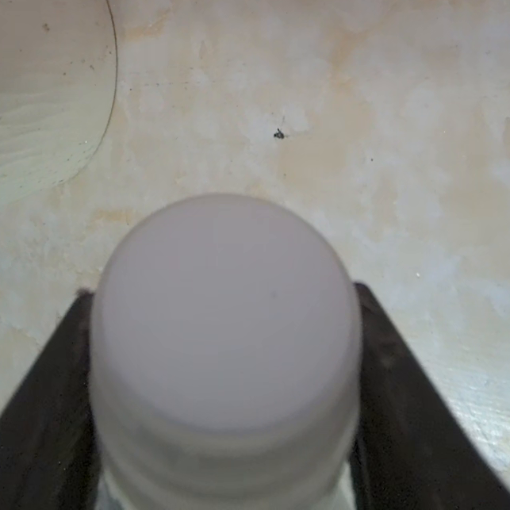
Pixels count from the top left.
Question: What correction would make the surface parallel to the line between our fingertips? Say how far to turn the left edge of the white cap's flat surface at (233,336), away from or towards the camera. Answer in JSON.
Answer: {"turn": "none", "degrees": 0}

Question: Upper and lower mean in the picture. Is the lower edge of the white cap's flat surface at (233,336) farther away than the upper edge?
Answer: no

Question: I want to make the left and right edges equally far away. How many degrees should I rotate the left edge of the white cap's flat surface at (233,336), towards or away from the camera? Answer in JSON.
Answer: {"turn": "away", "degrees": 1}

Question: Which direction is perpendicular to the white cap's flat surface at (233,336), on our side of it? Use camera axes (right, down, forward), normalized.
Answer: (0.04, -0.55, -0.83)

